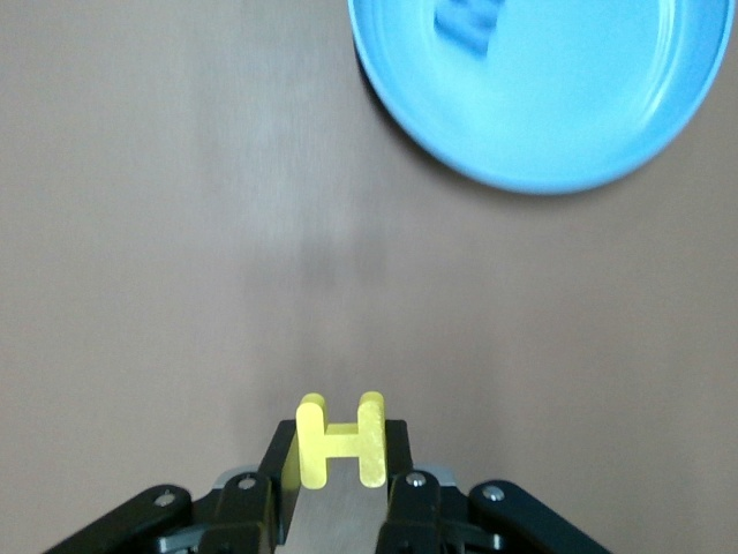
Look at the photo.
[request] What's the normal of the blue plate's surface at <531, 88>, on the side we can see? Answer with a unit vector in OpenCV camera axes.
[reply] [0.05, 0.02, -1.00]
